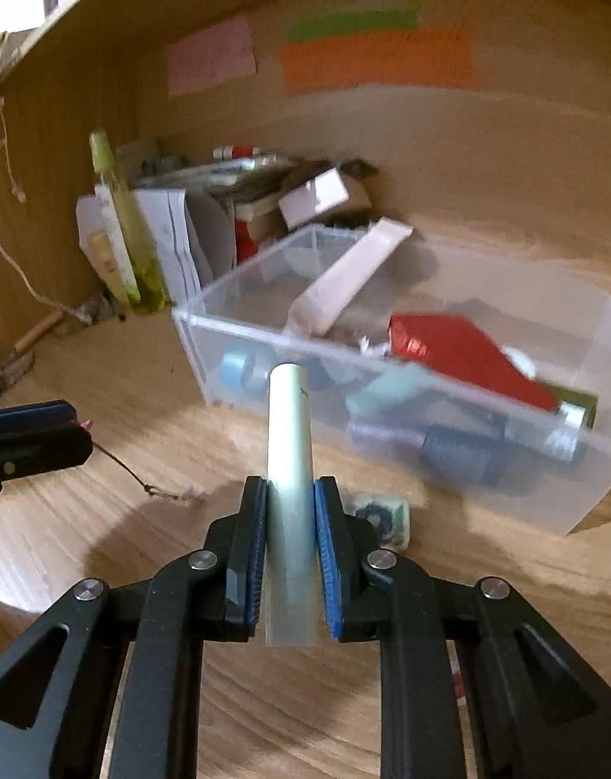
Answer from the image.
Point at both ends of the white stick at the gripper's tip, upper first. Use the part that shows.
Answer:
(289, 363) and (293, 646)
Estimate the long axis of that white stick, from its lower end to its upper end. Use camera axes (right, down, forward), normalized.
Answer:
[-0.04, -0.76, 0.64]
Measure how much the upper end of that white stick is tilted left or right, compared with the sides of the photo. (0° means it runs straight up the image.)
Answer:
1 deg left.
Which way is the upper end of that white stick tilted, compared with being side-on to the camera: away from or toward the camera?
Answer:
Away.
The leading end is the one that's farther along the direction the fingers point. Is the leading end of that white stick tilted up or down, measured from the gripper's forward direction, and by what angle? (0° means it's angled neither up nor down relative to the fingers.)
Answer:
36 deg up.
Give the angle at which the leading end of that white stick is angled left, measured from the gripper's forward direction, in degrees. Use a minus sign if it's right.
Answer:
1
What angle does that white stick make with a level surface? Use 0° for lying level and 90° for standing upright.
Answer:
9 deg.
